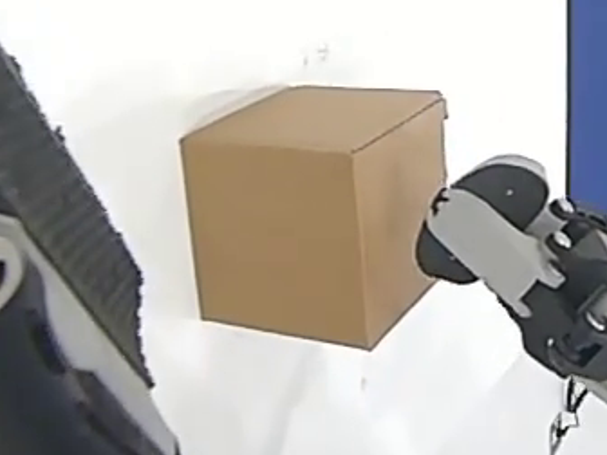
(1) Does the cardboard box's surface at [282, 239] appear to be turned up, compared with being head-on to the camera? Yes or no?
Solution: no
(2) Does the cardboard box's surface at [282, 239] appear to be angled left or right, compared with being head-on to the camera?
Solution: left
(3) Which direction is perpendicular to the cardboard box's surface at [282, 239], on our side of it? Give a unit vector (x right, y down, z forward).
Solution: (-0.51, 0.37, -0.78)
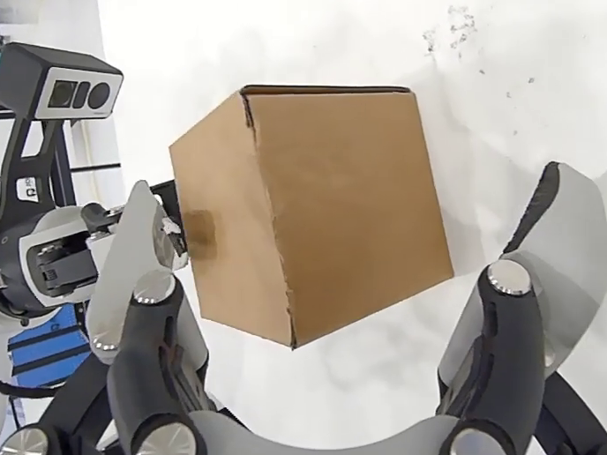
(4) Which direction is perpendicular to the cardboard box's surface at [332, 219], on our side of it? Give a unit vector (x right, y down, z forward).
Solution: (0.49, -0.04, -0.87)
